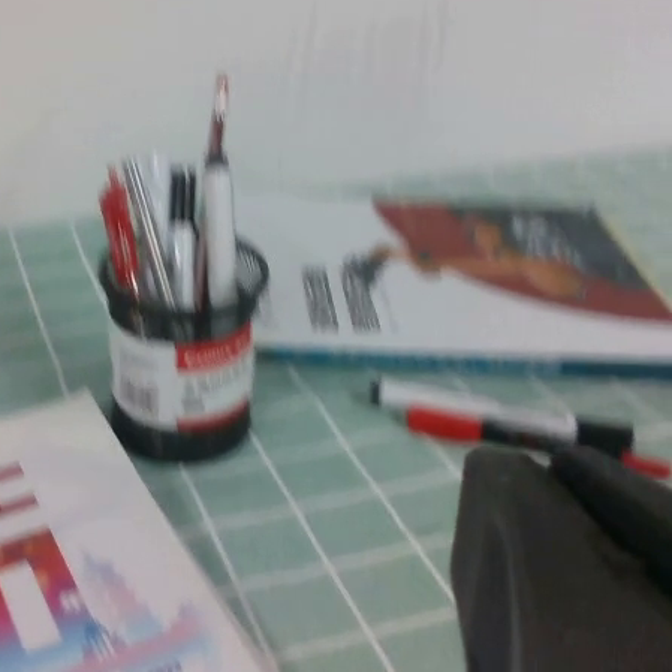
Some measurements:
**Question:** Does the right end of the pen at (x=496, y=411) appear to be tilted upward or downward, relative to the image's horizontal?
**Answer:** Down

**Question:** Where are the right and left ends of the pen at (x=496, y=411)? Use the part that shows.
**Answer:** (x=634, y=441) and (x=371, y=384)

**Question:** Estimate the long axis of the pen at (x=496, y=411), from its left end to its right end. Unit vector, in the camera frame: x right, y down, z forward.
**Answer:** (0.97, 0.20, -0.17)

